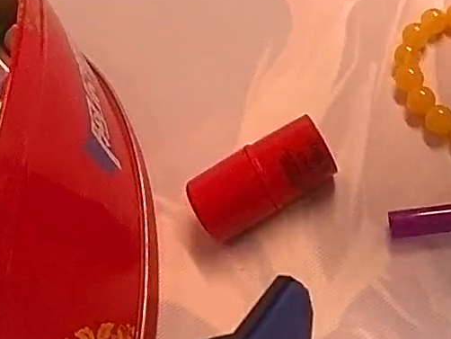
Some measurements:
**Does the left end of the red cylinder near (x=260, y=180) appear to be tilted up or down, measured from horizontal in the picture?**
Down

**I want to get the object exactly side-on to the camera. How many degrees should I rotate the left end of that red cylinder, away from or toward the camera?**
Turn it toward the camera by 3°

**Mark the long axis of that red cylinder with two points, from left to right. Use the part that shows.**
(x=197, y=219) and (x=325, y=142)

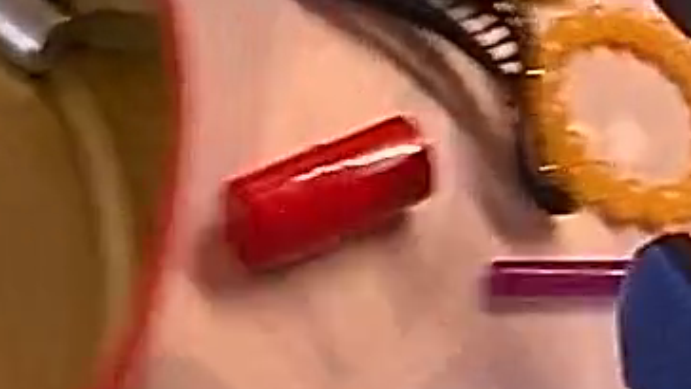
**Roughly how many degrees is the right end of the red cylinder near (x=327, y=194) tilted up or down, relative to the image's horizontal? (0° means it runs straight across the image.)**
Up by 23°

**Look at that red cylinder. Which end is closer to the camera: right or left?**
The left end

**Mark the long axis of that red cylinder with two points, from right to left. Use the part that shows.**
(x=430, y=149) and (x=224, y=237)

